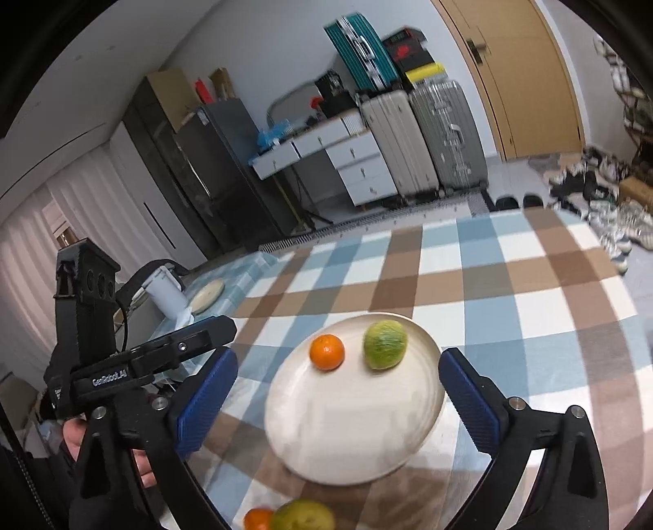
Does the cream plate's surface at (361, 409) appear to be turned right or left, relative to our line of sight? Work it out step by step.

Normal (right, down, forward): [-0.46, -0.76, -0.46]
Result: Left

